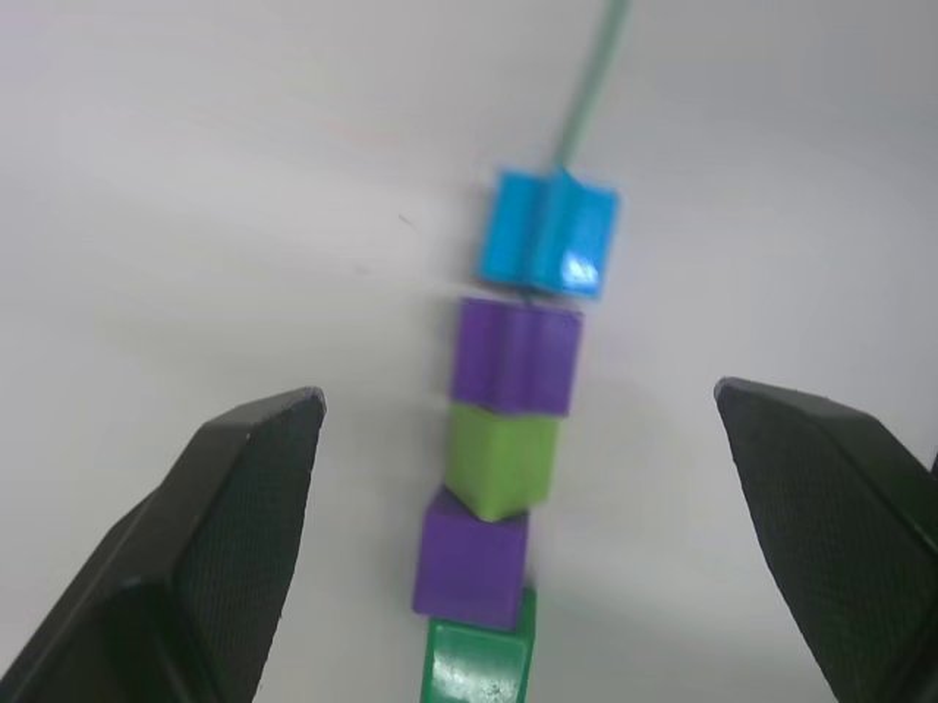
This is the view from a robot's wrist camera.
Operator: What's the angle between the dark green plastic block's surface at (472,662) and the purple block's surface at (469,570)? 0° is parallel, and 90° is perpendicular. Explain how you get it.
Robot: Normal (right, down, forward): [-0.13, 0.07, -0.99]
Other normal: [-0.10, 0.05, -0.99]
Result: 2°
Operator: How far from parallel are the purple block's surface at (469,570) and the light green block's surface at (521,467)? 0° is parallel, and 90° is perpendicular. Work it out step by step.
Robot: Normal (right, down, forward): [-0.10, 0.05, -0.99]
Other normal: [0.57, 0.22, -0.79]
Result: 42°
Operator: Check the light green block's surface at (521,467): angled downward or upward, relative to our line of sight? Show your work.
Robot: Normal (right, down, forward): [0.57, 0.22, -0.79]
Result: down
